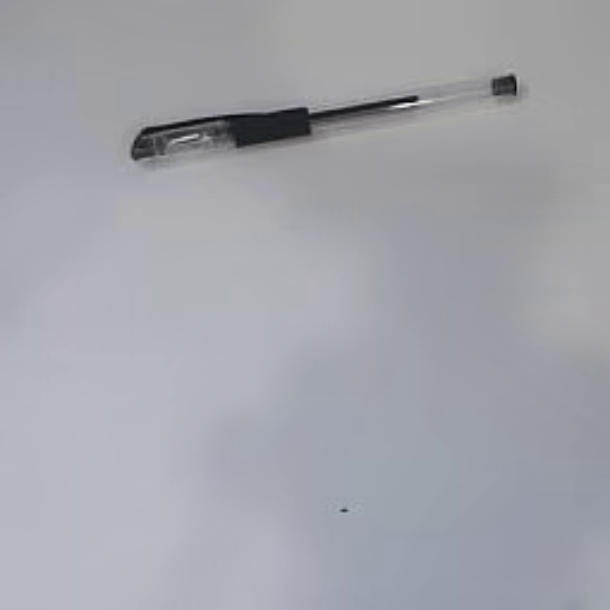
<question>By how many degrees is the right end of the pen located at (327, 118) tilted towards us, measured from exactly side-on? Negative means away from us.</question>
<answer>-8</answer>
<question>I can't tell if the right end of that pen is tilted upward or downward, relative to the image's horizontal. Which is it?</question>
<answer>Upward</answer>
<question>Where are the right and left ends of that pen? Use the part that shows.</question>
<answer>(520, 86) and (131, 149)</answer>
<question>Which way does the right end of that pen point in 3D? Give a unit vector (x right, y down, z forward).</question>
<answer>(0.98, -0.20, 0.08)</answer>
